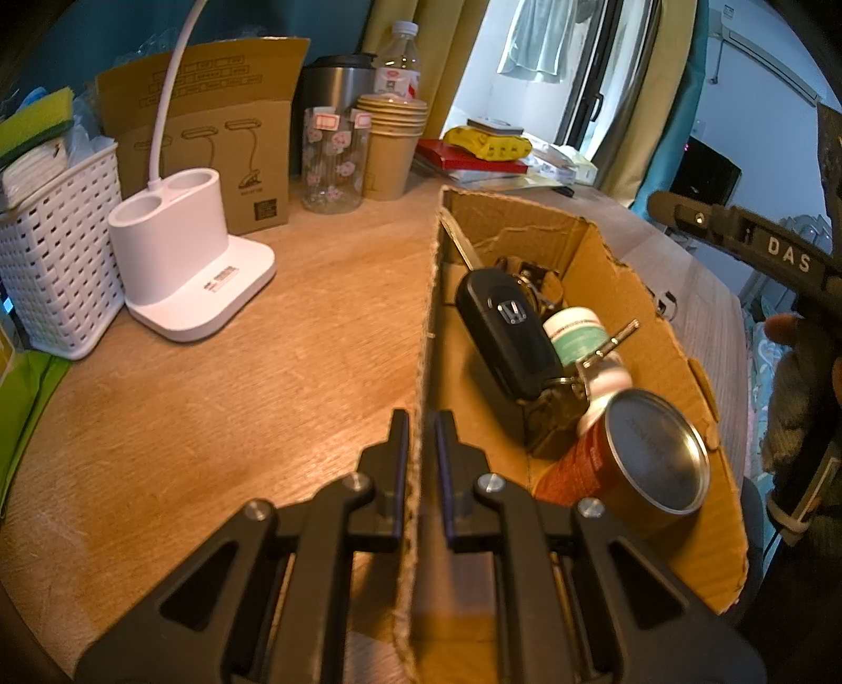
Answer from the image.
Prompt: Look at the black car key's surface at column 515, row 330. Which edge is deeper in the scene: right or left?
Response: right

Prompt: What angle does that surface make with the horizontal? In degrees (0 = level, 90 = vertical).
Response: 17 degrees

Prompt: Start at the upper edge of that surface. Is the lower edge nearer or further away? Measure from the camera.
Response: nearer

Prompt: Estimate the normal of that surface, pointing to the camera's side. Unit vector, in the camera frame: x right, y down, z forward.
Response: x=0.31, y=-0.44, z=-0.84

